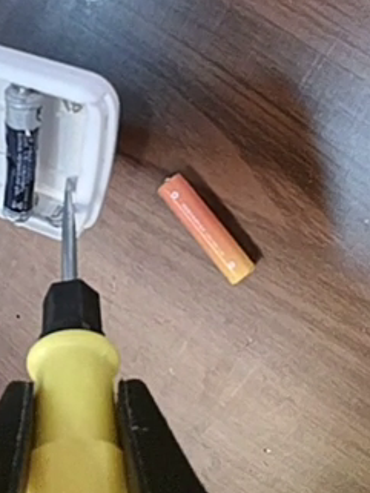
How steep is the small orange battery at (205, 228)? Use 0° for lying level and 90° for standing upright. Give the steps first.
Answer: Ends: upper (165, 180); lower (245, 276)
Axis, lower to upper (right, down, forward): x=-0.63, y=-0.77, z=0.03
Up: x=-0.26, y=0.17, z=-0.95
Result: 0 degrees
